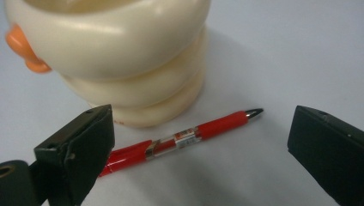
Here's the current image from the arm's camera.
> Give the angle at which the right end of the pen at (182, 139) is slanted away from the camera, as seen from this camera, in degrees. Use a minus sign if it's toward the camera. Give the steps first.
Ends: right (263, 111); left (97, 168)
Axis, left to right (right, down, forward): [0.95, -0.31, 0.08]
Result: 2
